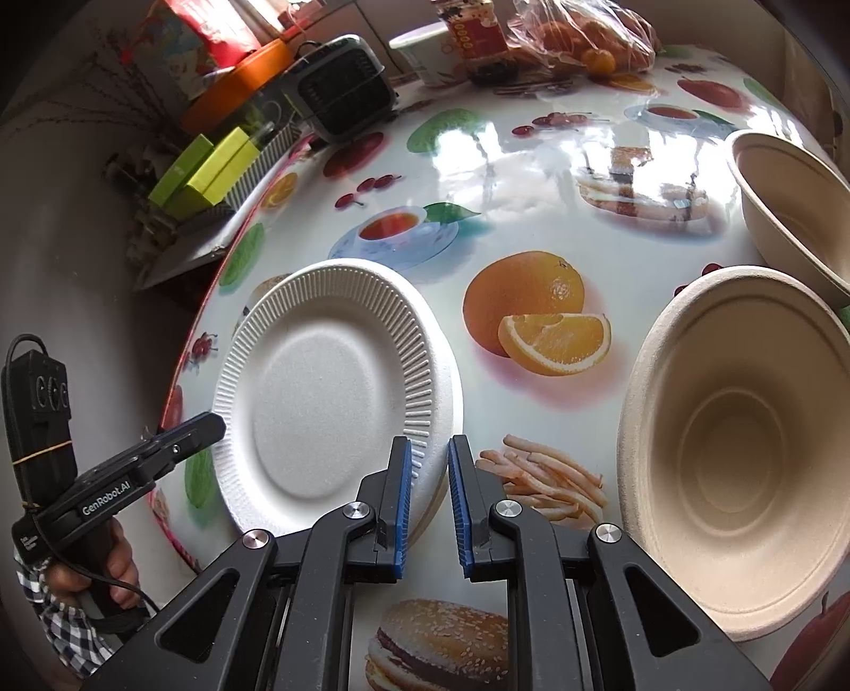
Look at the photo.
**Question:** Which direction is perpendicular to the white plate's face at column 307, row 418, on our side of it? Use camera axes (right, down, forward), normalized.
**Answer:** (-0.38, -0.33, -0.86)

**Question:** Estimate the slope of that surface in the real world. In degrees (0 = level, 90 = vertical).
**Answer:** 6 degrees

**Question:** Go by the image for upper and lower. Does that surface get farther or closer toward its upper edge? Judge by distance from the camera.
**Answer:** farther

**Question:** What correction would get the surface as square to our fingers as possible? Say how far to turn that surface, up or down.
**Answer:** turn it 33 degrees down

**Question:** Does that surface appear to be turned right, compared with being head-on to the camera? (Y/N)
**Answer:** N

